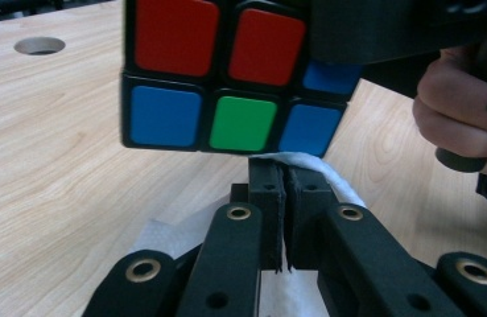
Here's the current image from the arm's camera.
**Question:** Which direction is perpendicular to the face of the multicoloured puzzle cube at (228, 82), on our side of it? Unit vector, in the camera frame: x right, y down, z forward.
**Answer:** [0.22, 0.60, -0.77]

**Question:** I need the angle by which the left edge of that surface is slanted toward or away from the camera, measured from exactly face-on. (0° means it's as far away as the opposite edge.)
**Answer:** toward by 11 degrees

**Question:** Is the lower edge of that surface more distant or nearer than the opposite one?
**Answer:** more distant

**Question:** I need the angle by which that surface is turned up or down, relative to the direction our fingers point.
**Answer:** down by 21 degrees

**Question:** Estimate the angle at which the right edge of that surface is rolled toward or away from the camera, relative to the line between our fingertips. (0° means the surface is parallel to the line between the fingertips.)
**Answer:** away by 14 degrees

